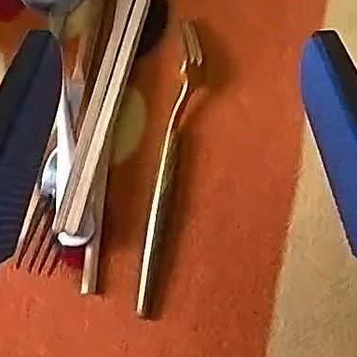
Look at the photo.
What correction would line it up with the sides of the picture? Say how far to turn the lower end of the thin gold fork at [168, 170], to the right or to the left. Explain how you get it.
Ends: lower [134, 315]; upper [198, 23]
Result: turn it right by 12 degrees
